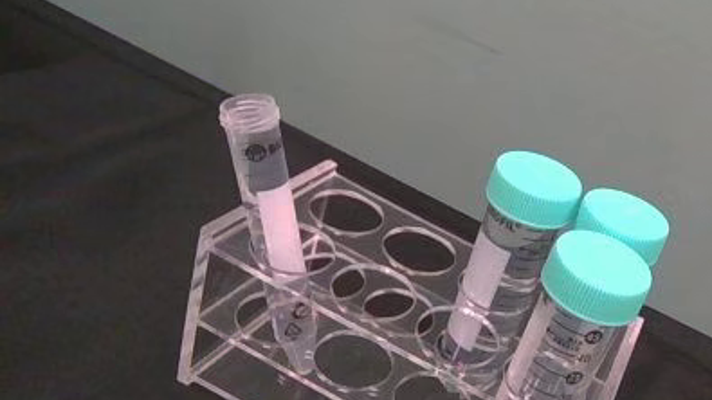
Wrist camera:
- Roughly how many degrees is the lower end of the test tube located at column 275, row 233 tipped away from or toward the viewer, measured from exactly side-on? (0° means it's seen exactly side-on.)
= Away from the viewer by 33°
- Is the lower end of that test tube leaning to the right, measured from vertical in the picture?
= Yes
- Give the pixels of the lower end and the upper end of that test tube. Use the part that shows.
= column 302, row 373 and column 249, row 94
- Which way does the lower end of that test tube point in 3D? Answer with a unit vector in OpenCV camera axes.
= [0.11, 0.86, 0.51]
